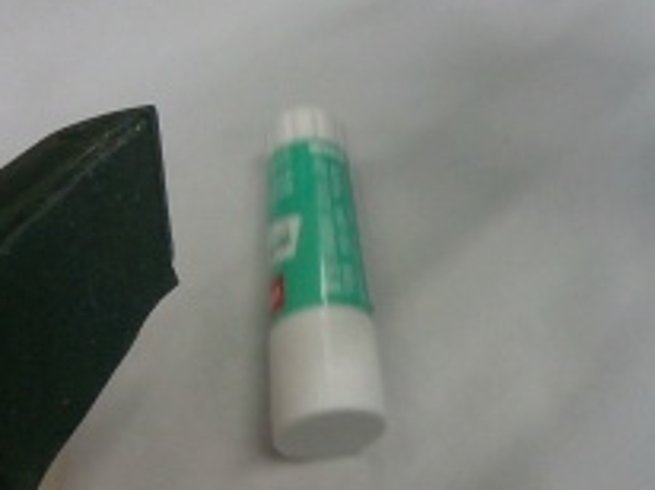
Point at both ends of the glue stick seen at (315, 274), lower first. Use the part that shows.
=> (328, 457) and (303, 109)
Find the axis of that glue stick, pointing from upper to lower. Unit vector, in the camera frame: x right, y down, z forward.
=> x=0.08, y=0.82, z=-0.57
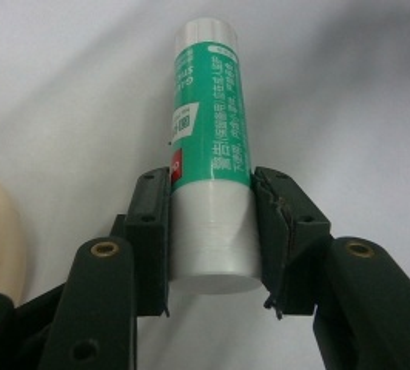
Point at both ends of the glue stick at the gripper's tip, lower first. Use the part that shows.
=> (215, 294) and (208, 18)
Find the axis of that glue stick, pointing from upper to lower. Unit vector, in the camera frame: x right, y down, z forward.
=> x=0.01, y=0.90, z=-0.44
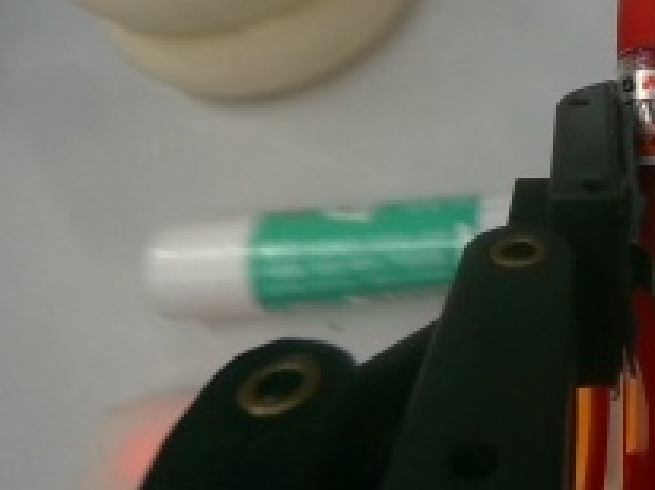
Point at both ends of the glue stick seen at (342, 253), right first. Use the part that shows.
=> (510, 225) and (144, 286)
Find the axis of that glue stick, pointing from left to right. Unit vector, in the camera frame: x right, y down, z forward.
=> x=0.92, y=-0.13, z=-0.37
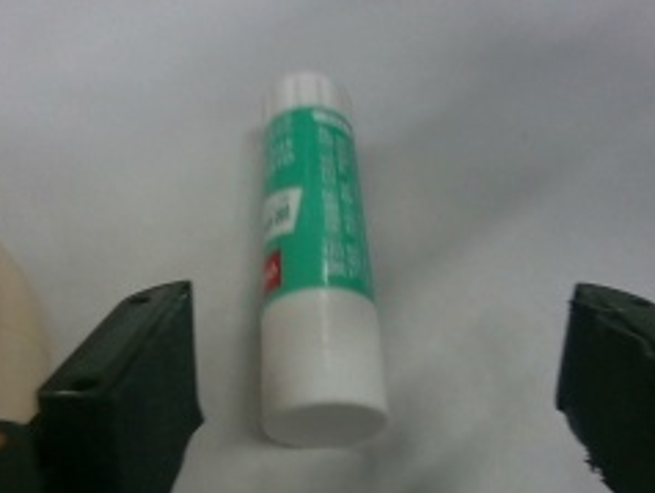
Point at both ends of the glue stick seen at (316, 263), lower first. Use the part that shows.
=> (327, 445) and (304, 72)
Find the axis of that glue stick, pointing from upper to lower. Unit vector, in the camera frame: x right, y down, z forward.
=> x=0.06, y=0.81, z=-0.59
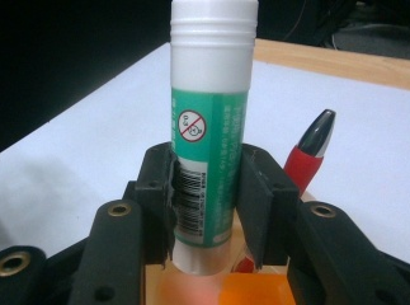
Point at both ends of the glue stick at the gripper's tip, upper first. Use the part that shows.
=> (216, 0) and (198, 274)
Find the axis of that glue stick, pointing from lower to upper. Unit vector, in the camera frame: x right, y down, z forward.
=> x=0.06, y=-0.93, z=-0.35
